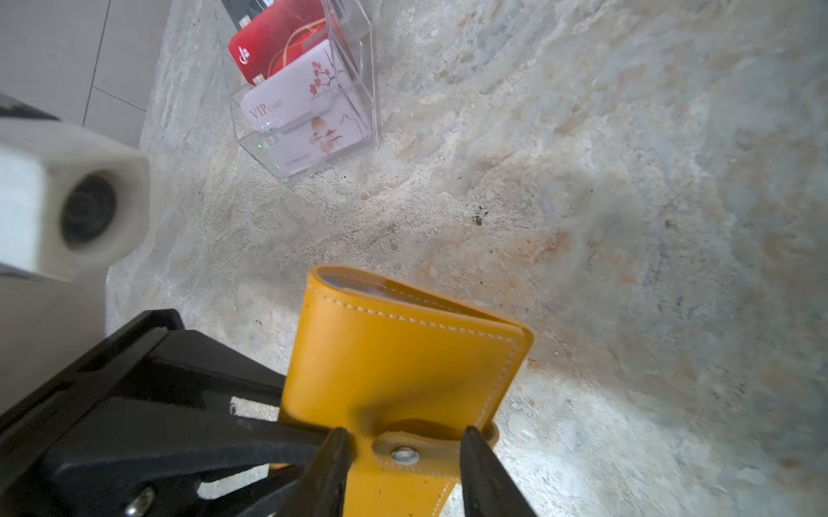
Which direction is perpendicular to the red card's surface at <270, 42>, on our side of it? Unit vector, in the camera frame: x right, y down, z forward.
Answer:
x=-0.26, y=0.57, z=-0.78
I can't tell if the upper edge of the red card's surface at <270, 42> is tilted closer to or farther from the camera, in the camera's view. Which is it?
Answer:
Closer to the camera.
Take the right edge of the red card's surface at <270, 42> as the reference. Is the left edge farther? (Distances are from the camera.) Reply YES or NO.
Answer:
YES
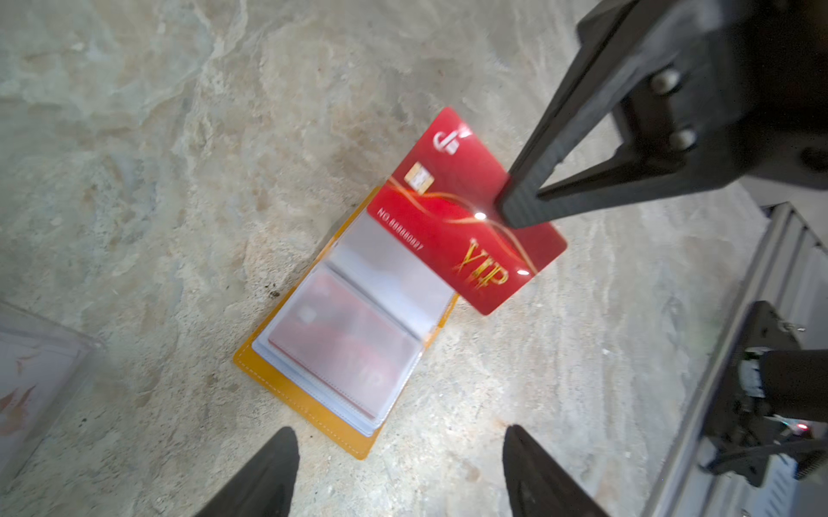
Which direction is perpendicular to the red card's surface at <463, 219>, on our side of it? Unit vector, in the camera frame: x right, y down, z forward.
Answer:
x=0.03, y=0.40, z=-0.92
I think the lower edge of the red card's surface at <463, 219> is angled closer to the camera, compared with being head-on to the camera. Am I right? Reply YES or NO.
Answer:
NO
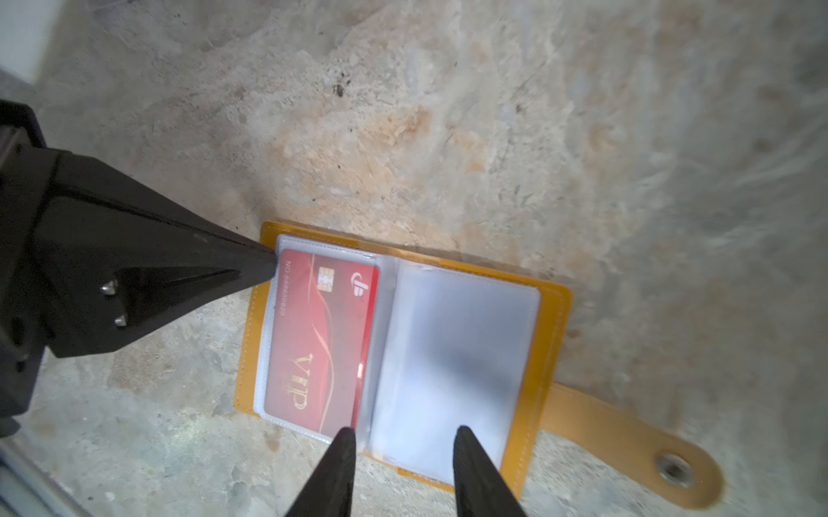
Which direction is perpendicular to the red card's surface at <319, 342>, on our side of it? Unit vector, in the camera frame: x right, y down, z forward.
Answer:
x=-0.21, y=0.01, z=-0.98
